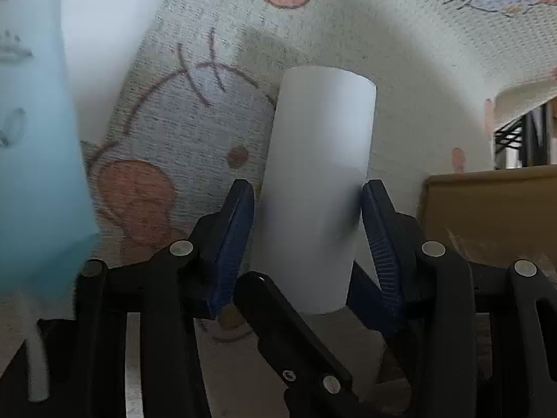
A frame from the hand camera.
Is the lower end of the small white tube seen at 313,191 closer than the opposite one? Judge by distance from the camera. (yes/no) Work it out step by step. Ends: lower 298,313; upper 327,67
Axis, upper to lower (right, down, forward): x=-0.11, y=0.97, z=0.19
Result: no
